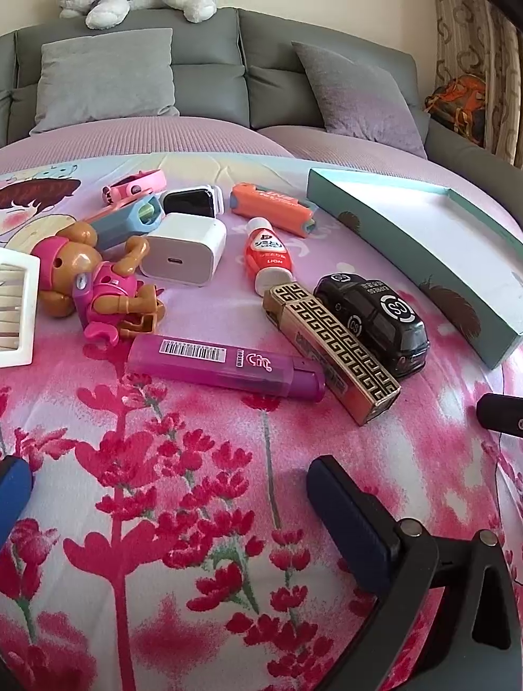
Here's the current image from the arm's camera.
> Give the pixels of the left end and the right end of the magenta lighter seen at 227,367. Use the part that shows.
129,352 and 325,383
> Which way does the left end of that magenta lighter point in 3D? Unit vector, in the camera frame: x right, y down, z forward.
x=-0.98, y=-0.15, z=-0.12
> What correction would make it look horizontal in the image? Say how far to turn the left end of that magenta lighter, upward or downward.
Turn it 9 degrees down
